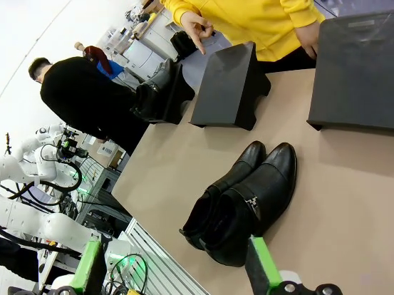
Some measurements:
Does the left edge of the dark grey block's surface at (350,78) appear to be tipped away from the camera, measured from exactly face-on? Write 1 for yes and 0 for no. 1
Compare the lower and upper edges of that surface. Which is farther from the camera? The upper edge.
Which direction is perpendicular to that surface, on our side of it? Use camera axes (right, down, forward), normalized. (-0.82, -0.26, -0.51)
